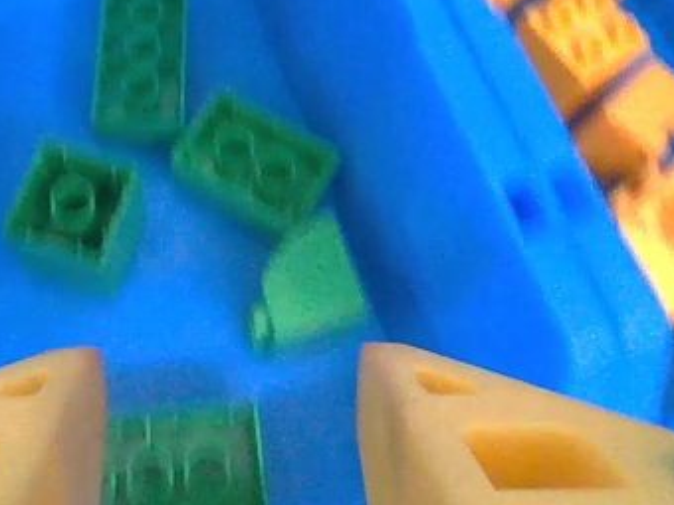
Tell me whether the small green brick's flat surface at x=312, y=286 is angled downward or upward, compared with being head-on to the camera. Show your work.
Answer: Normal (right, down, forward): (0.16, -0.31, -0.94)
Result: upward
